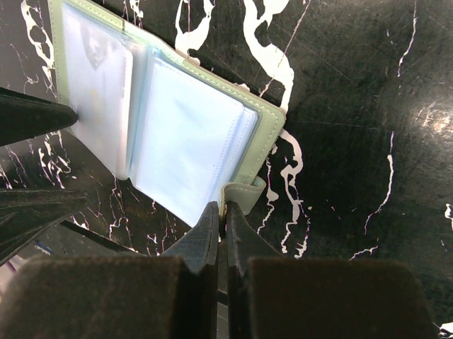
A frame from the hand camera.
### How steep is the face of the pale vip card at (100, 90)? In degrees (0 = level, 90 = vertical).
6°

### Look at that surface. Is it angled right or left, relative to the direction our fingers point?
left

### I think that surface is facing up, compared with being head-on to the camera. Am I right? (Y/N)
N

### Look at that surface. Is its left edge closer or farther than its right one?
farther

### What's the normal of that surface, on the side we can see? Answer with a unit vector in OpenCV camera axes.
(-0.55, 0.38, -0.74)

